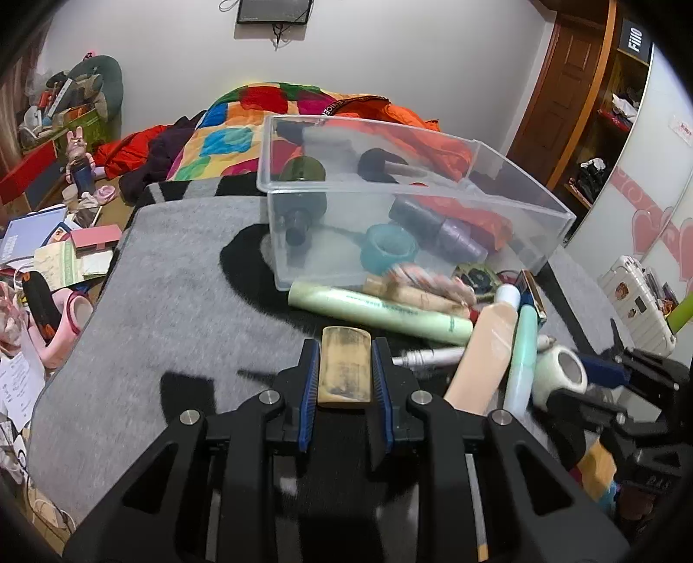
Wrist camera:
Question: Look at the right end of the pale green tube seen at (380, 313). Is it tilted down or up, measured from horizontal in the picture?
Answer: Down.

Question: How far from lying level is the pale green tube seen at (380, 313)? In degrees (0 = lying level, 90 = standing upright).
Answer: 0°.

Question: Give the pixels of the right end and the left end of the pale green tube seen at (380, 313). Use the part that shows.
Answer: (471, 334) and (289, 290)

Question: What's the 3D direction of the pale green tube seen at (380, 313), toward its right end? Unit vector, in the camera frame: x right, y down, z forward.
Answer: (0.97, 0.24, -0.03)

